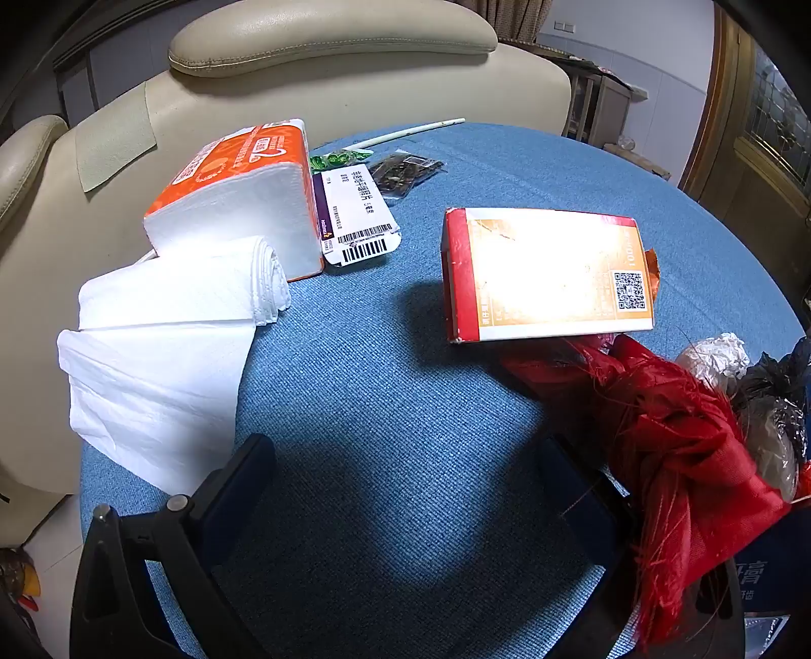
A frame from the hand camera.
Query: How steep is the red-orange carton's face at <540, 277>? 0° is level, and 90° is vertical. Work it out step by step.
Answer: Normal (right, down, forward): [-0.05, -0.04, -1.00]
Up: [0.00, -0.63, -0.77]
Result: 37 deg
